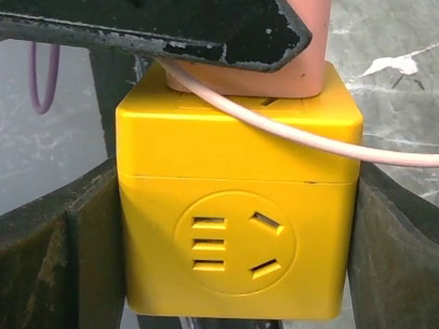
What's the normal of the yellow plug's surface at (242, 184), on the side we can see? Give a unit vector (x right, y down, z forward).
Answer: [-0.10, 0.43, -0.90]
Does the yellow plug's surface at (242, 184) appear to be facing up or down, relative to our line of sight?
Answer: down
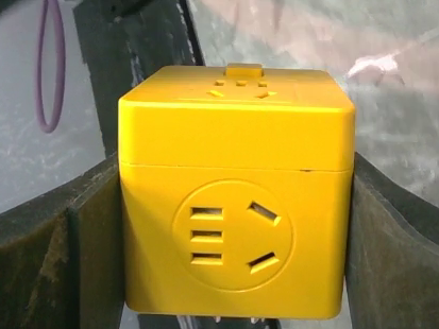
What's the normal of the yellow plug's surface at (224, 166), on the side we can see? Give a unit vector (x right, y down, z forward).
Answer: [-0.12, 0.32, -0.94]
